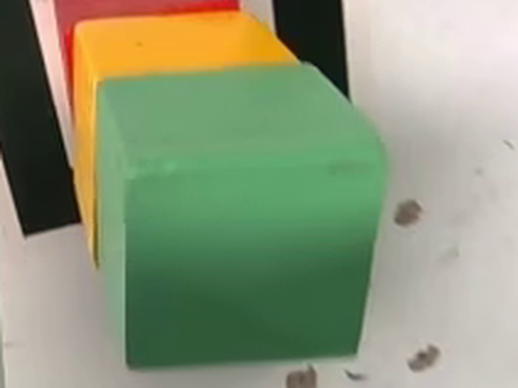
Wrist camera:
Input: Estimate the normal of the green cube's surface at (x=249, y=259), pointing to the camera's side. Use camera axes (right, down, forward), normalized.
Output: [0.25, 0.37, -0.89]
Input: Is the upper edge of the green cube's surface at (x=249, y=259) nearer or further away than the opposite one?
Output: nearer
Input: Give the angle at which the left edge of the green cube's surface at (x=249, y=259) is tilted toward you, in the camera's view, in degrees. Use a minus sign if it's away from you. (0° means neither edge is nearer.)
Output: 15
